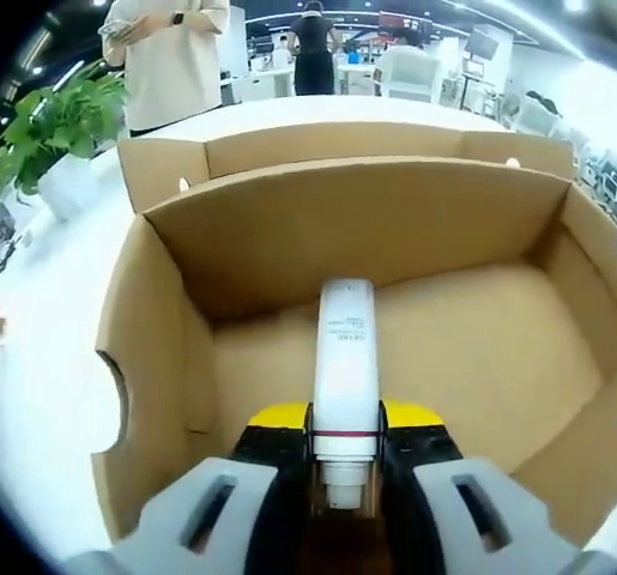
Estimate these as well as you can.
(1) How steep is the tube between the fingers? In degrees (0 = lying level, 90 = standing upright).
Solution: 4°
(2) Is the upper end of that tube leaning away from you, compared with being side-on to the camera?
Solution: yes
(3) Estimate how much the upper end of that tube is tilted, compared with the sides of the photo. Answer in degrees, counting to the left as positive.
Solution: 0
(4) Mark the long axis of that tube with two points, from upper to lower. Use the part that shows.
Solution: column 346, row 279 and column 346, row 508
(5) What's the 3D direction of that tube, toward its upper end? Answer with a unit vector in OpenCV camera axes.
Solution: (0.08, -0.83, 0.55)
